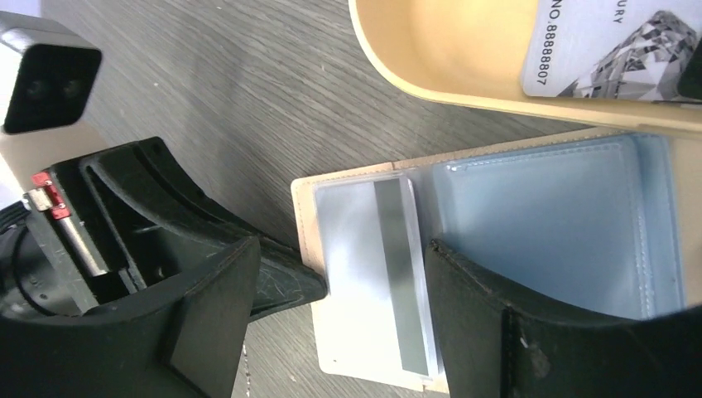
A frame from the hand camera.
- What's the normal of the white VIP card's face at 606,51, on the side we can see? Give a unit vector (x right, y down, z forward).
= (-0.58, 0.18, -0.79)
